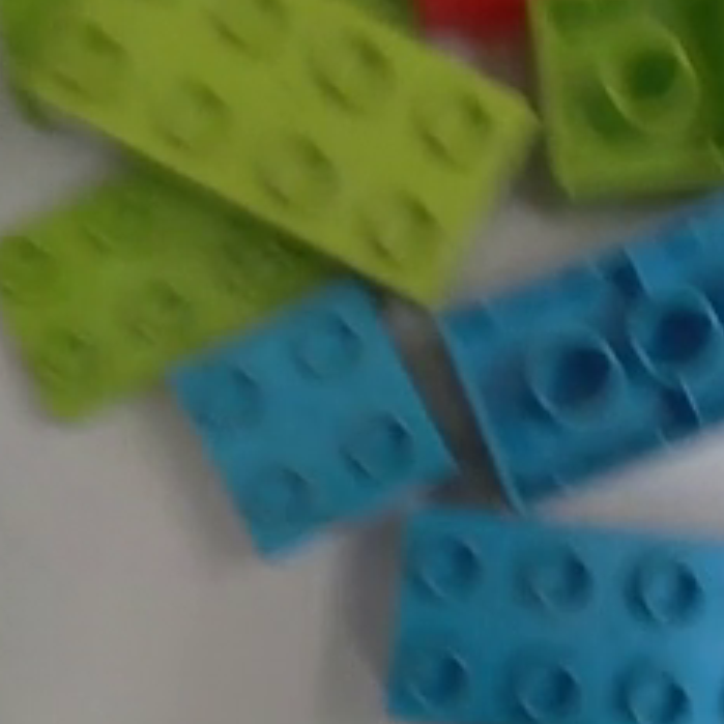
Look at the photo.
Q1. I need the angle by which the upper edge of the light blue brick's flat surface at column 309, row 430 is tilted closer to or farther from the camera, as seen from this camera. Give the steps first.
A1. Normal (right, down, forward): x=-0.08, y=-0.07, z=-0.99
Result: 1 deg farther from the camera

